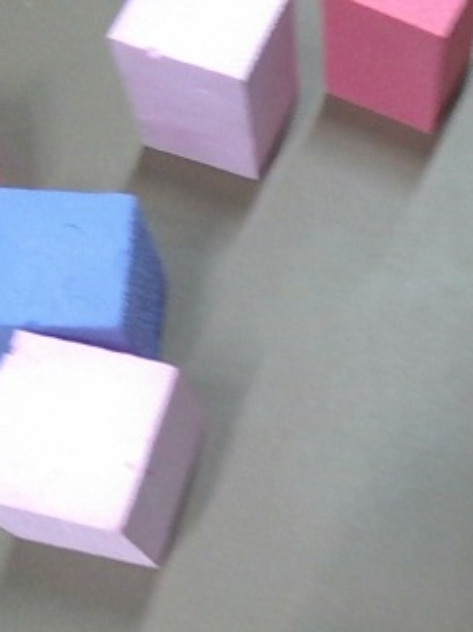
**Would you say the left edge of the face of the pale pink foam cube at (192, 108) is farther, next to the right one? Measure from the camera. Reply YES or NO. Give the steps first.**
Normal (right, down, forward): (-0.37, 0.83, -0.41)
Result: YES

